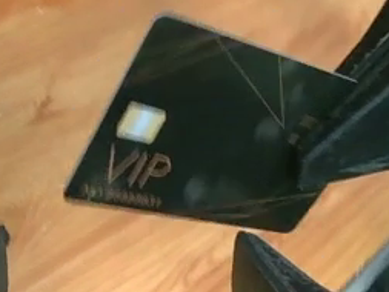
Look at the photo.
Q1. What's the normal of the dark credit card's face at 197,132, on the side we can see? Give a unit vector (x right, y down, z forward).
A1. (0.43, 0.51, -0.75)

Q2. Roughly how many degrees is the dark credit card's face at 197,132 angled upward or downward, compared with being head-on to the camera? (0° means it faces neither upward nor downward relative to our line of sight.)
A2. Downward by 33°

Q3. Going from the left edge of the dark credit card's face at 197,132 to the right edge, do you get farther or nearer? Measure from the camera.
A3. Farther

